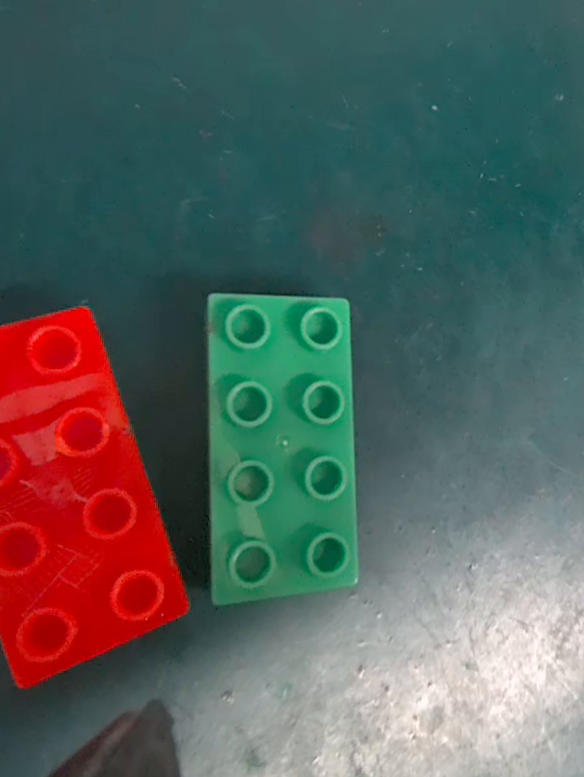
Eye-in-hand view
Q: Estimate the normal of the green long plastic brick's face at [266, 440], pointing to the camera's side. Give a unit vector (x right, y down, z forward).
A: [0.11, -0.10, -0.99]
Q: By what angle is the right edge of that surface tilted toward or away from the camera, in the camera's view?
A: away from the camera by 4 degrees
